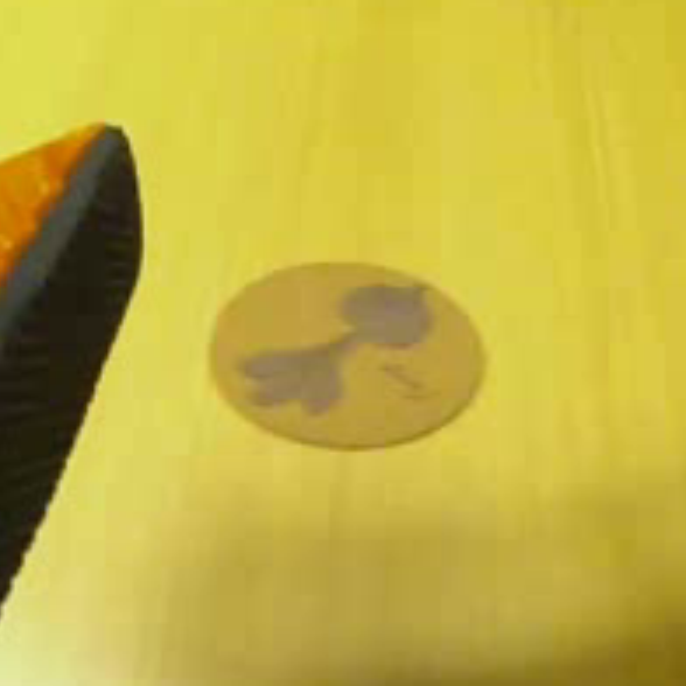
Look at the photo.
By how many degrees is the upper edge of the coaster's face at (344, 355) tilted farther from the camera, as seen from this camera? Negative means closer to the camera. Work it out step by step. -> Normal (right, down, forward): x=0.07, y=-0.52, z=-0.85
Result: 31
